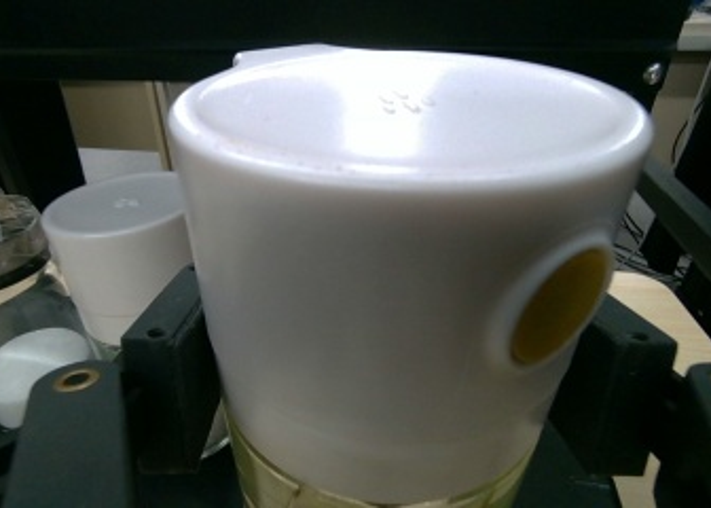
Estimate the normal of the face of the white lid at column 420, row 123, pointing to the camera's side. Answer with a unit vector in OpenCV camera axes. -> x=0.02, y=-0.81, z=-0.59
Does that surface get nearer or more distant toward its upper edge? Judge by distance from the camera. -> More distant
